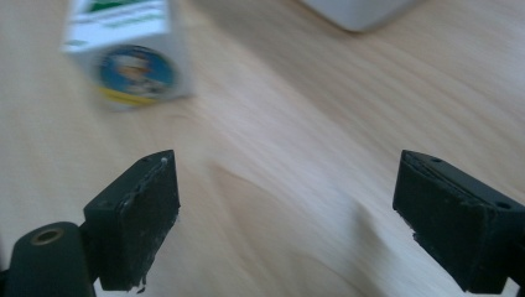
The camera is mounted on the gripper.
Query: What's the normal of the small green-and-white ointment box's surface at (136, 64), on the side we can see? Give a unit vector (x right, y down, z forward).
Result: [0.22, 0.78, -0.59]
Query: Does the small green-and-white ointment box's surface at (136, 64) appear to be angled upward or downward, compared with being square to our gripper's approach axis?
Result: down
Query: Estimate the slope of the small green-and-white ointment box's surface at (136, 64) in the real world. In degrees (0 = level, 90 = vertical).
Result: 81 deg
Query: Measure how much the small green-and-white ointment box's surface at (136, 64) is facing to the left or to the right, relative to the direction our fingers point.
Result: right by 15 deg
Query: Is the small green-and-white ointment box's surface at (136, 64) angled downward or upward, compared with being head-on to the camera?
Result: down
